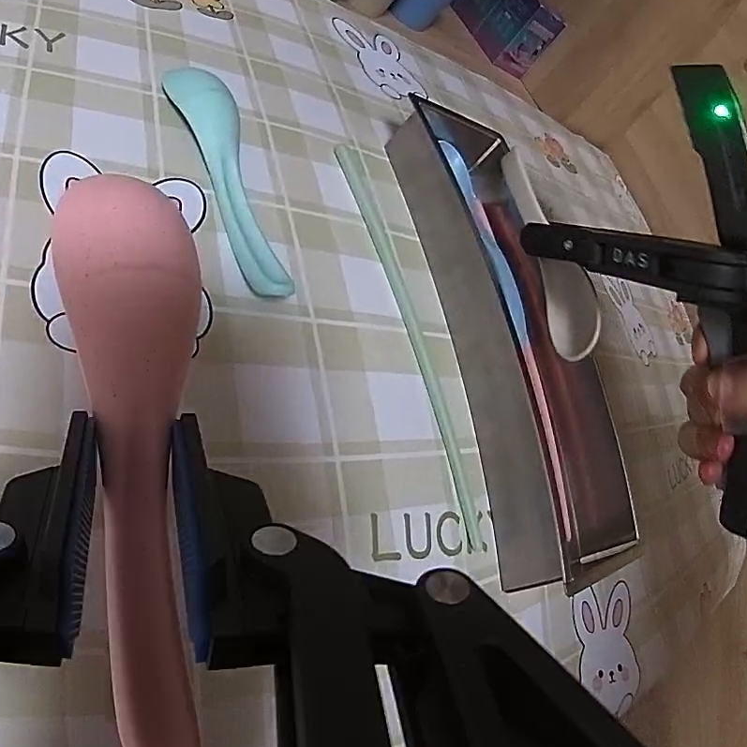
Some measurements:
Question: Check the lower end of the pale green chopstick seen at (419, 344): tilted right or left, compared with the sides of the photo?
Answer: Right

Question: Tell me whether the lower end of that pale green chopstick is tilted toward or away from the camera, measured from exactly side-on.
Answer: Toward

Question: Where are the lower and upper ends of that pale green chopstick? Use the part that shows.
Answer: (475, 551) and (340, 144)

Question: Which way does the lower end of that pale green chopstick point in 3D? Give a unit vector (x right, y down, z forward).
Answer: [0.30, 0.93, -0.21]

